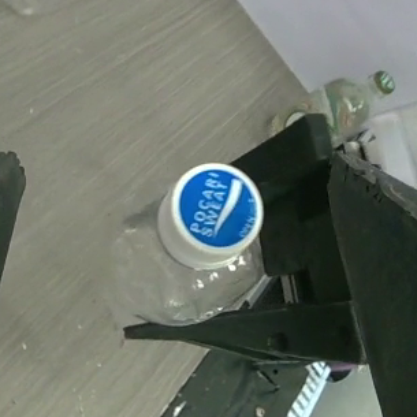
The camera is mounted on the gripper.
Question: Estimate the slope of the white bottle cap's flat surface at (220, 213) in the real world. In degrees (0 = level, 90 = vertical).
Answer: 22°

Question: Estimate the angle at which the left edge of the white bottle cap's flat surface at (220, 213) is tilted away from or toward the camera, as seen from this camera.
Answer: 14° toward

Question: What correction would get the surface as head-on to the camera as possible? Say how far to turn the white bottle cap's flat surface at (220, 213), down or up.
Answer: Turn it 14° down

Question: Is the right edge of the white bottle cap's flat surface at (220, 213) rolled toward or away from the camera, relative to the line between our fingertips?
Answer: Away

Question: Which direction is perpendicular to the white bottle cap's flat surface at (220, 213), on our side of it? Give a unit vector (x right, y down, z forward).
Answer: x=0.22, y=-0.25, z=-0.94

